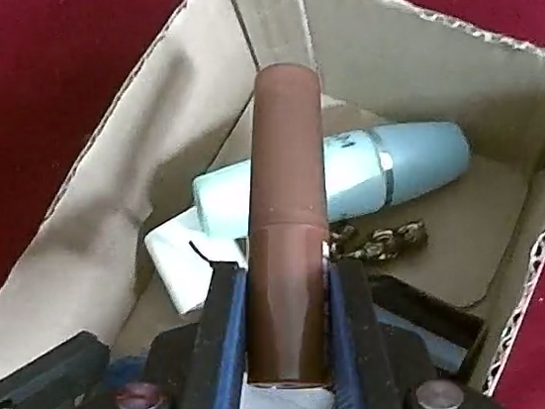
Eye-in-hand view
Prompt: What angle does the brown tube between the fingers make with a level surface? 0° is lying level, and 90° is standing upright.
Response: 7 degrees

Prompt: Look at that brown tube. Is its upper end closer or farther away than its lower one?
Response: Farther away

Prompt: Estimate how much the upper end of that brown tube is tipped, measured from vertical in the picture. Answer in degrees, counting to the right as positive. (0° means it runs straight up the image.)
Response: 1

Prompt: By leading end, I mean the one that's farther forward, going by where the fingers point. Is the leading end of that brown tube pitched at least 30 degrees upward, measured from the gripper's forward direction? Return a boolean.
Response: True

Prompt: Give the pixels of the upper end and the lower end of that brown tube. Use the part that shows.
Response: 291,64 and 285,385

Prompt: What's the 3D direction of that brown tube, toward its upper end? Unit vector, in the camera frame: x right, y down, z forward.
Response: x=0.03, y=-0.88, z=0.47

